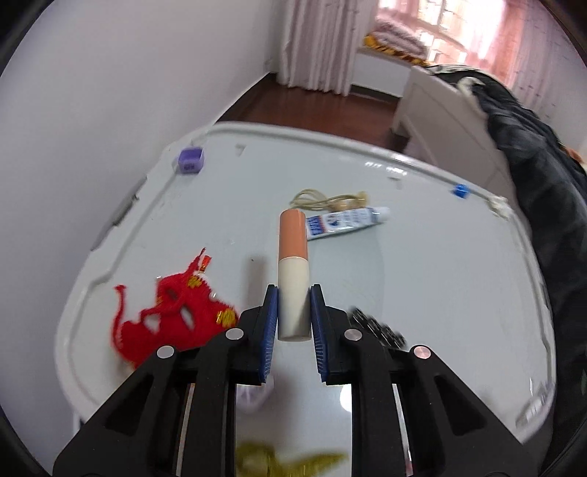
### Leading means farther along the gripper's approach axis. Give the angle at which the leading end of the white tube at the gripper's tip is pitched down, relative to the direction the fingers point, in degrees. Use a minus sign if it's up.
-39

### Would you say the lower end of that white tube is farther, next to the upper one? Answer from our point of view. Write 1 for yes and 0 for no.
0

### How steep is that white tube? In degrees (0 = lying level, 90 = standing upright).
0 degrees.

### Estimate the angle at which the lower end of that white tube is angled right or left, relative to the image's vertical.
1 degree right.

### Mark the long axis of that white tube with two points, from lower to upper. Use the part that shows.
(295, 341) and (293, 256)

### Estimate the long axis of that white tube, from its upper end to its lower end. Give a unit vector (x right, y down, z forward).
[0.02, 0.81, -0.58]

